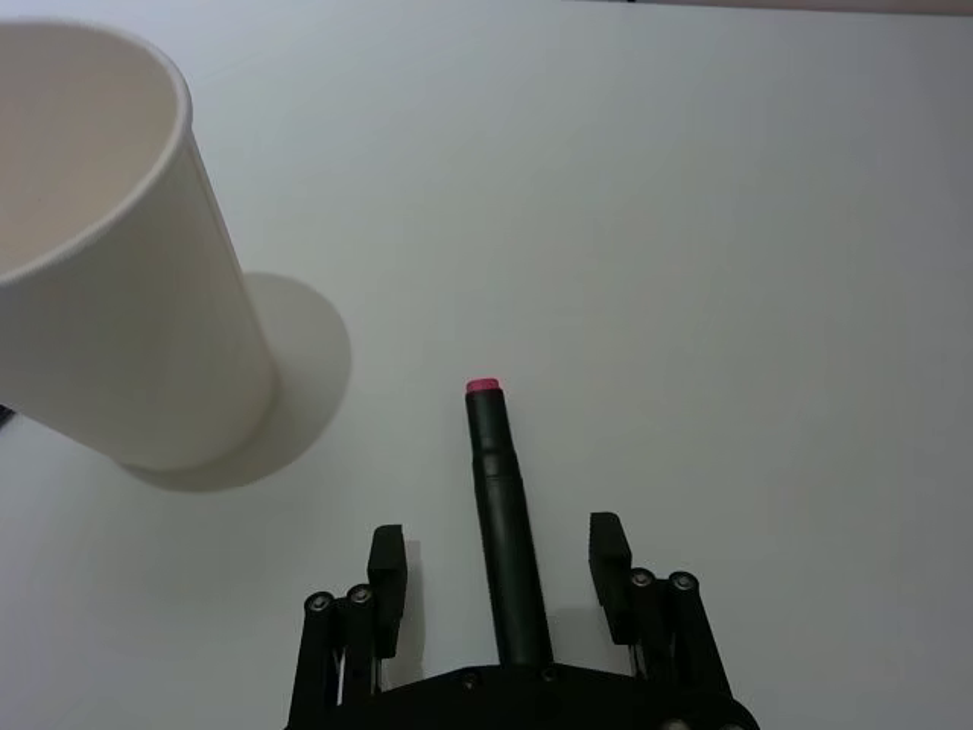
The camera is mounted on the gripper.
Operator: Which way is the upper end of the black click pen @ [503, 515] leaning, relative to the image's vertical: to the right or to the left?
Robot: left
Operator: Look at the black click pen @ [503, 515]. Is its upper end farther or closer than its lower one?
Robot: farther
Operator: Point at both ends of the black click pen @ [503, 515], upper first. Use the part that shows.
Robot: [481, 379] and [528, 667]
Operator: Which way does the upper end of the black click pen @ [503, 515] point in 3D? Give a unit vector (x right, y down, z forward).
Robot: [-0.14, -0.86, 0.49]
